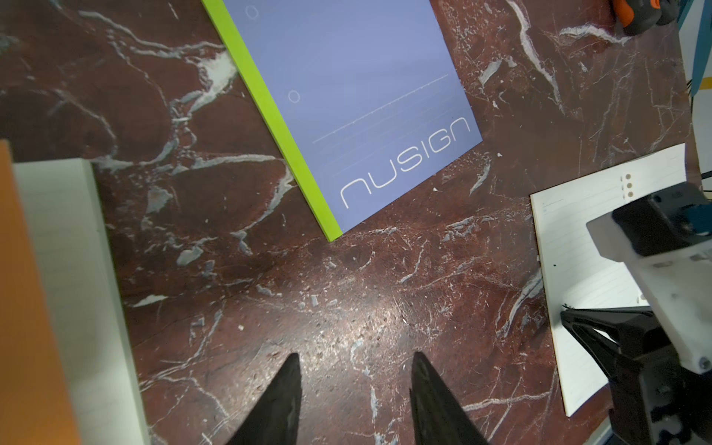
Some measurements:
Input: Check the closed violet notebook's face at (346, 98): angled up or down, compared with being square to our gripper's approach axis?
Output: up
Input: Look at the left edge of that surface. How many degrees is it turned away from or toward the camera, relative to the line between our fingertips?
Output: 19° toward
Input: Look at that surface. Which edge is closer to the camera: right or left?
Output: left
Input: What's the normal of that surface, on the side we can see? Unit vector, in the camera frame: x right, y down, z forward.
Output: x=0.34, y=-0.04, z=-0.94
